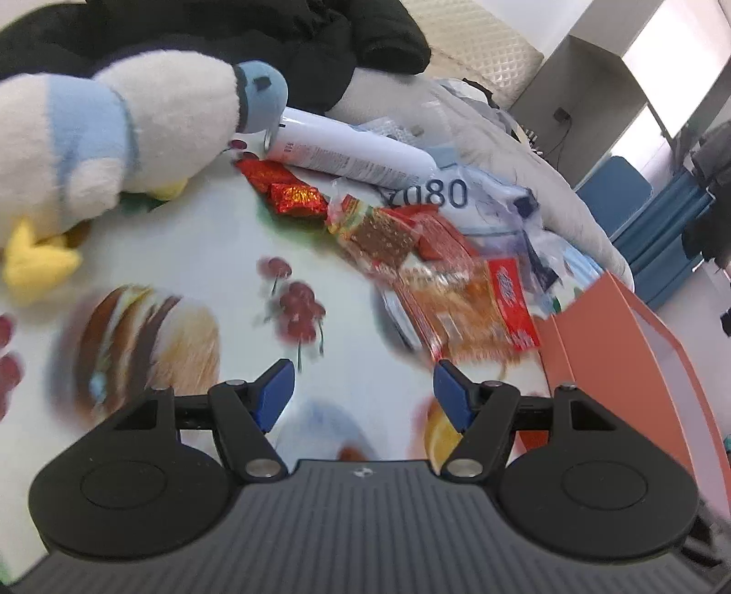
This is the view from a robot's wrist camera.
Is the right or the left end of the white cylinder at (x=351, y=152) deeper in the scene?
Right
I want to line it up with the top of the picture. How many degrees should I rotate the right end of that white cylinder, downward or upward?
Turn it 16 degrees up
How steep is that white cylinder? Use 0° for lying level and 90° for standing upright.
2 degrees
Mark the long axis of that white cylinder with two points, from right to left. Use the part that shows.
(x=435, y=179) and (x=266, y=131)
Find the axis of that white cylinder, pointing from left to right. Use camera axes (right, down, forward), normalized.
x=0.87, y=0.07, z=0.50
